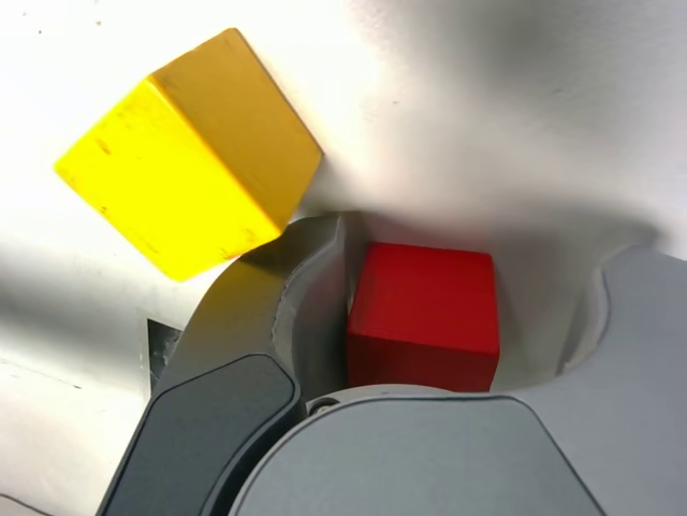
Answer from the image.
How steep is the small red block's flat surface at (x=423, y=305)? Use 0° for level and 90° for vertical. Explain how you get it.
Normal (right, down, forward): [-0.05, -0.75, -0.65]
Up: [-0.22, 0.64, -0.74]
Result: 90°.
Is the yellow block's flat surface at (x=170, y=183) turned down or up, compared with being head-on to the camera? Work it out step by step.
Normal (right, down, forward): [-0.19, 0.60, -0.78]
Result: Down.
